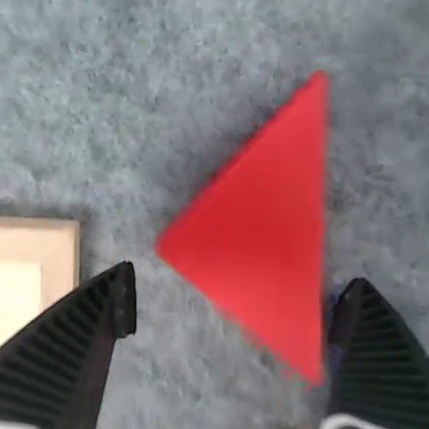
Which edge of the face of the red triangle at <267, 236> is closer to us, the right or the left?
The left edge
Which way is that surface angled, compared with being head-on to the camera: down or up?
Down
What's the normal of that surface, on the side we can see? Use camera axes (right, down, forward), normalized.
[0.08, 0.24, -0.97]
